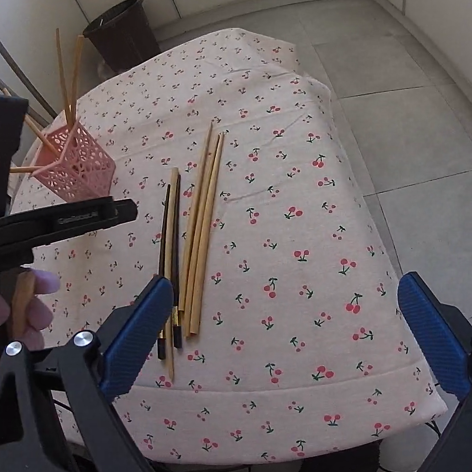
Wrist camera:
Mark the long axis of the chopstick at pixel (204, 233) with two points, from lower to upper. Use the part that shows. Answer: (194, 334) and (222, 132)
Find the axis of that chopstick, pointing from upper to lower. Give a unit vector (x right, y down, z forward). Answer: (-0.09, 0.93, -0.35)
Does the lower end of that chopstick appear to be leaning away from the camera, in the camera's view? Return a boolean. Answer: False
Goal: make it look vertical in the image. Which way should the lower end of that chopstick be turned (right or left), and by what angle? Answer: Turn it right by 8°
